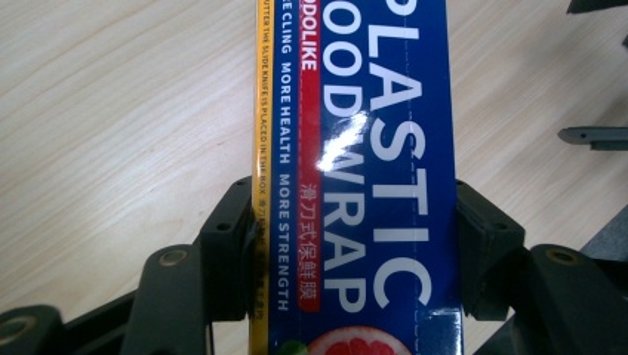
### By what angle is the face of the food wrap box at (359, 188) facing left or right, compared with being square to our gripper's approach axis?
4° right

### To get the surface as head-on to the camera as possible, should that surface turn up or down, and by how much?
turn it 7° down

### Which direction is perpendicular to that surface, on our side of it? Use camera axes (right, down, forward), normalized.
x=0.06, y=-0.15, z=-0.99

